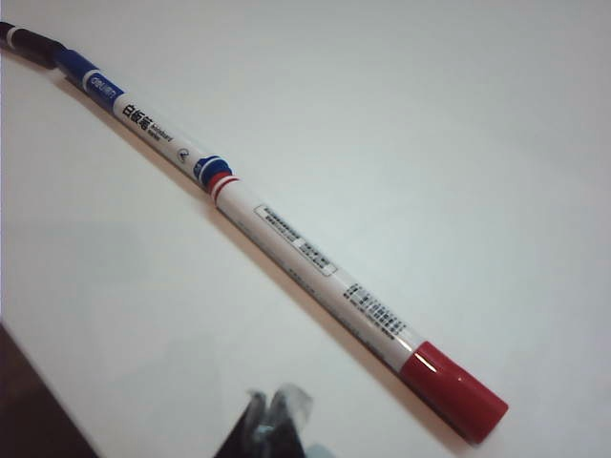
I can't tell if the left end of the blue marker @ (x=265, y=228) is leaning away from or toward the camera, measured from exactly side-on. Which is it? away from the camera
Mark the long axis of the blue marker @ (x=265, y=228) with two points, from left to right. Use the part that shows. (x=12, y=9) and (x=494, y=428)
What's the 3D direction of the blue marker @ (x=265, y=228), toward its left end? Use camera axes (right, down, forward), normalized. x=-0.69, y=-0.57, z=0.45
